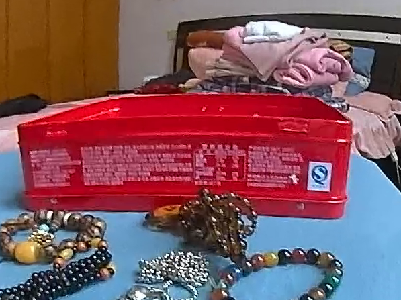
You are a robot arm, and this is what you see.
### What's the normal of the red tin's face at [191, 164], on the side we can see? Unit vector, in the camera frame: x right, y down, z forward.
[-0.15, 0.18, -0.97]

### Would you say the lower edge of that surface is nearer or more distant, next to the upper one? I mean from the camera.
more distant

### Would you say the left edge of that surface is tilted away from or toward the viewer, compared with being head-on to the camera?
away from the viewer

